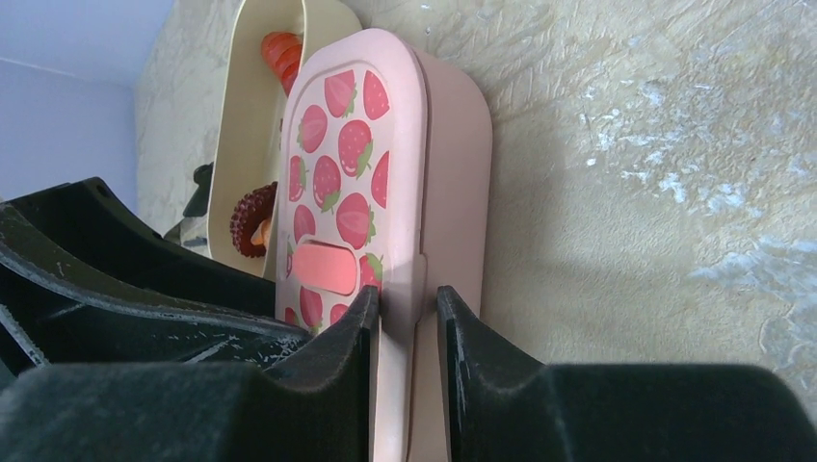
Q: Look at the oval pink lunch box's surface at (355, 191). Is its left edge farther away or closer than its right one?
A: Farther away
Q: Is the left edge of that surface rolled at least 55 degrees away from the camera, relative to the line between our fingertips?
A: Nope
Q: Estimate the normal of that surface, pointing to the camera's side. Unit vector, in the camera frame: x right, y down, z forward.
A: x=-0.73, y=-0.01, z=-0.69
